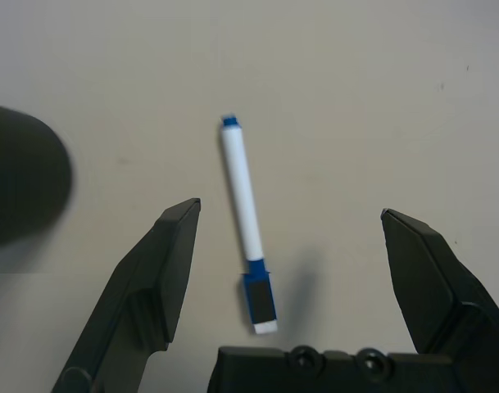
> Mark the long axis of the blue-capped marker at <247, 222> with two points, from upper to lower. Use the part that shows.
<229, 116> and <266, 333>
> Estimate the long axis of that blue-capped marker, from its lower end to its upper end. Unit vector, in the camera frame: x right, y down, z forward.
[-0.16, -0.98, -0.12]
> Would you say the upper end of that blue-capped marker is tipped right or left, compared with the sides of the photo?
Left
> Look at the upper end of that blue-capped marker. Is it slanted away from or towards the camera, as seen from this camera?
Towards the camera
